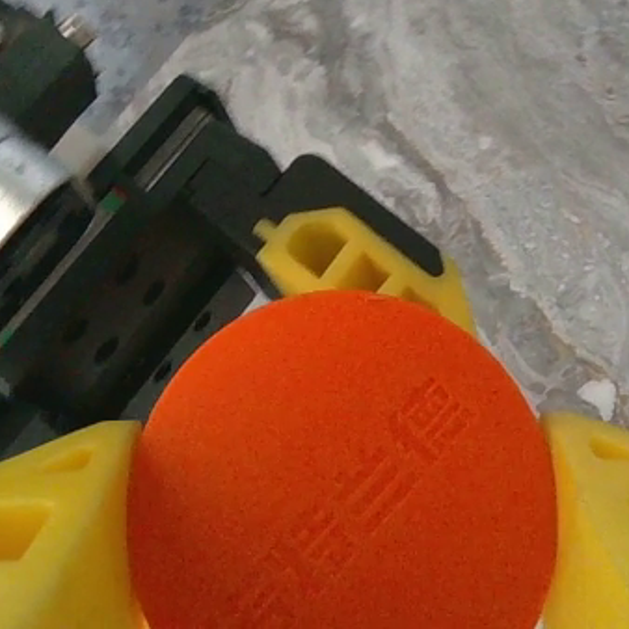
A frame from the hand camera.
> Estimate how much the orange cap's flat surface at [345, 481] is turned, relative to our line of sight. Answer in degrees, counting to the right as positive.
2
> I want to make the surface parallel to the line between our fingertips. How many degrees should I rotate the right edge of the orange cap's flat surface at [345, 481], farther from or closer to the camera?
turn it closer to the camera by 2 degrees
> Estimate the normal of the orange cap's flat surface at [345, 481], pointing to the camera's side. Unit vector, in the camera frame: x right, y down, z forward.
(0.00, -0.19, -0.98)
